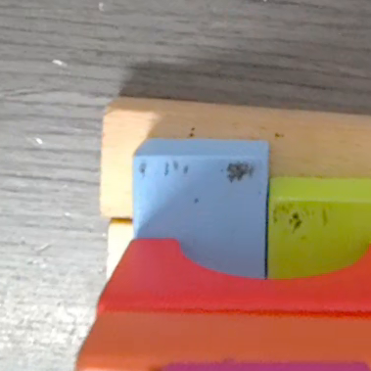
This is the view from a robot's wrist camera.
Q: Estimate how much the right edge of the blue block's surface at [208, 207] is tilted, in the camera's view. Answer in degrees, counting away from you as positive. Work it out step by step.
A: Normal (right, down, forward): [-0.16, 0.26, -0.95]
Result: -8
